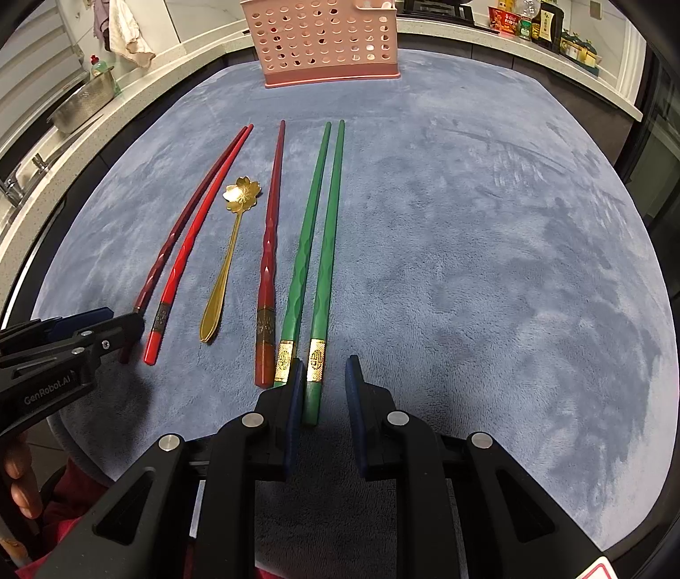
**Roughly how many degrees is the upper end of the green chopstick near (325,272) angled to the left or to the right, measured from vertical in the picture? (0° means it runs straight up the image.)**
to the right by 6 degrees

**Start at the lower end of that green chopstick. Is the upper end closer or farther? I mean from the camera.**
farther

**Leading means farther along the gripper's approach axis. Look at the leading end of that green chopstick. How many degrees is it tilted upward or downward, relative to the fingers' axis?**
upward by 49 degrees

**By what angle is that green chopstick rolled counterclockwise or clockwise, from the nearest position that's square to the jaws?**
clockwise by 7 degrees

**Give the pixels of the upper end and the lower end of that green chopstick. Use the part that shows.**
(342,119) and (309,425)

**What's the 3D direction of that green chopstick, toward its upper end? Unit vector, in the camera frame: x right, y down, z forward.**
x=0.07, y=-0.88, z=0.48

